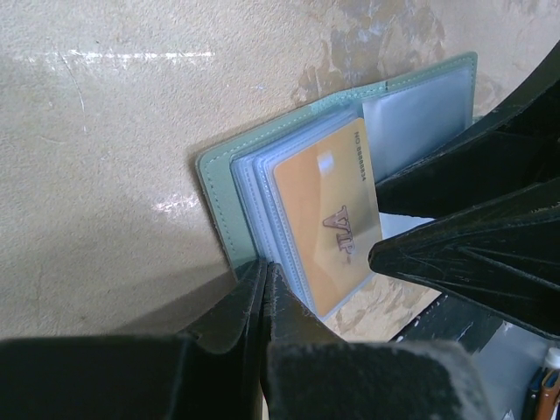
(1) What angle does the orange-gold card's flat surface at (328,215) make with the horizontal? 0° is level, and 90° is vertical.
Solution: 3 deg
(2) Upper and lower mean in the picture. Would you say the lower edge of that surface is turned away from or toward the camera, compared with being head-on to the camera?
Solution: Away from the camera
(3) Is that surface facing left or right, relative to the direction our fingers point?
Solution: Right
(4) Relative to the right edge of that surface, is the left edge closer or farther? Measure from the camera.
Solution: Closer
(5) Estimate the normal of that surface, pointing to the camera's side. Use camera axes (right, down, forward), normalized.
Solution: x=0.58, y=0.24, z=-0.78
